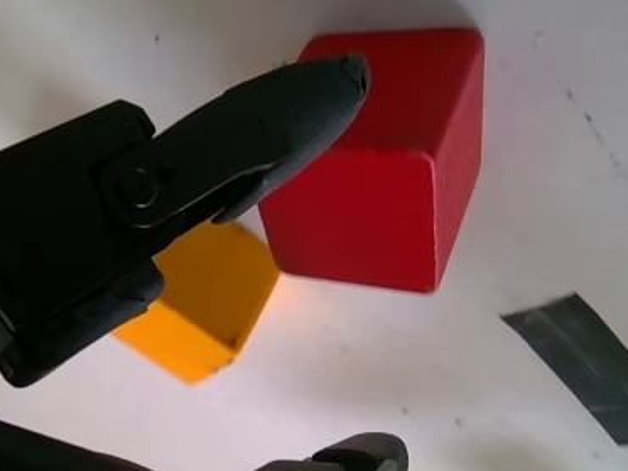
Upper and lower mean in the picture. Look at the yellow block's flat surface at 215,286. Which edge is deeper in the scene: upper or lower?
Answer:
Upper.
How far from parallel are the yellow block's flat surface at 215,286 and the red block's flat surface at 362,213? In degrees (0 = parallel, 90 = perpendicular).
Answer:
86 degrees.
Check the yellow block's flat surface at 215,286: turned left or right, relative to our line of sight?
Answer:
Right.
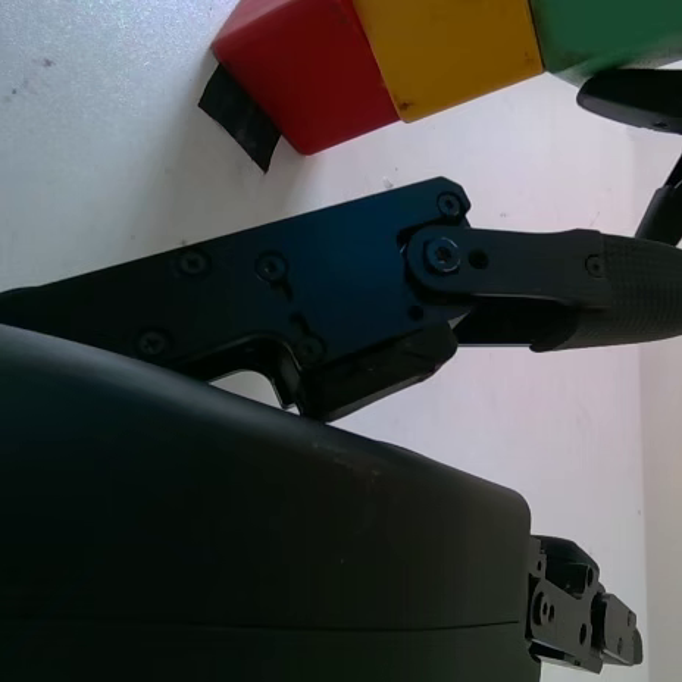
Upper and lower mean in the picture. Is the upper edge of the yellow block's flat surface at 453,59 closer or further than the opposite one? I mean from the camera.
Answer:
Closer.
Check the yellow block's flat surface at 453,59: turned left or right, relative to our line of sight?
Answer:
Left.
